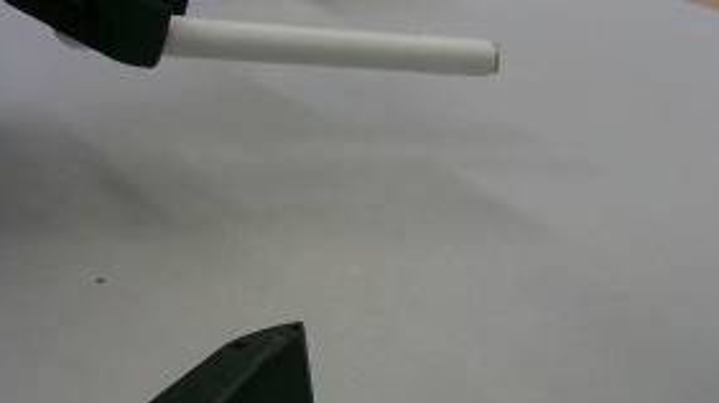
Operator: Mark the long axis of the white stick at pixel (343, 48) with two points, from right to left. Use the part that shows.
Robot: (498, 59) and (161, 36)
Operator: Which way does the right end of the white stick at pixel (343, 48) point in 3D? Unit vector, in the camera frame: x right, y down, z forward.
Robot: [0.98, 0.03, -0.20]
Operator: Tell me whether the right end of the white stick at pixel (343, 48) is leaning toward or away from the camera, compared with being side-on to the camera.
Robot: Toward the camera
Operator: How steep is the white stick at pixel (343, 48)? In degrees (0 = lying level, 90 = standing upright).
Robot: 4°
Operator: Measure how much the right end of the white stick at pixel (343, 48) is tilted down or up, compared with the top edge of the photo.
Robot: Down by 4°
